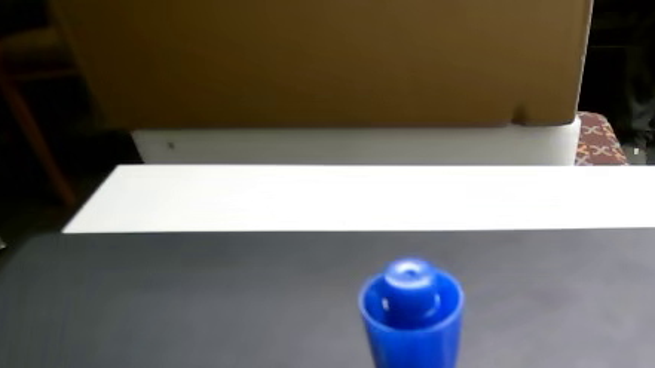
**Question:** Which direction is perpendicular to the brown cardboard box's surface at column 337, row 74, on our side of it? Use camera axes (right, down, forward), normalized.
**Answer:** x=-0.15, y=0.49, z=-0.86

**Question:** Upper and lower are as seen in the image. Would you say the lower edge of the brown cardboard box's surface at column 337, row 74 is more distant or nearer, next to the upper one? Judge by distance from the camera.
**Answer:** More distant

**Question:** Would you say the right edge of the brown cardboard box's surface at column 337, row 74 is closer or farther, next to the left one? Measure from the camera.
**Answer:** Closer

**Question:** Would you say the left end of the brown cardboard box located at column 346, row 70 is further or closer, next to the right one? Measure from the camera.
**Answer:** Further

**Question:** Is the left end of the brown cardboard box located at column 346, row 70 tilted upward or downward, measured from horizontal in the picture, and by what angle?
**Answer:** Down by 1°

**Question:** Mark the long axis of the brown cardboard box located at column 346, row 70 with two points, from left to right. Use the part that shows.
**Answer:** column 72, row 78 and column 585, row 68

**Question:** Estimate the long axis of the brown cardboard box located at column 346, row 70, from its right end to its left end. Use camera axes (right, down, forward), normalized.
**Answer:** x=-0.98, y=0.05, z=0.21

